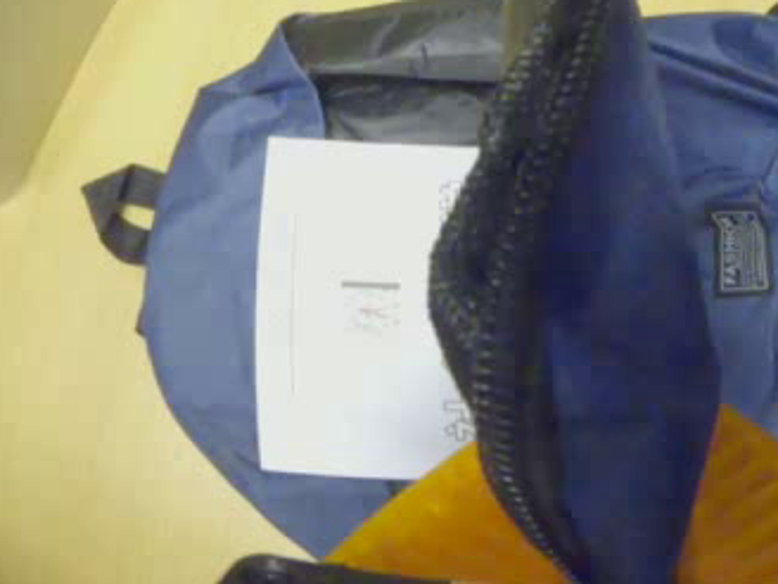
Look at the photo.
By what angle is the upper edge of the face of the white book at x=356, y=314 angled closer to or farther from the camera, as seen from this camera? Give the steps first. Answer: Normal (right, down, forward): x=-0.07, y=-0.05, z=-1.00
Result: 1 deg farther from the camera
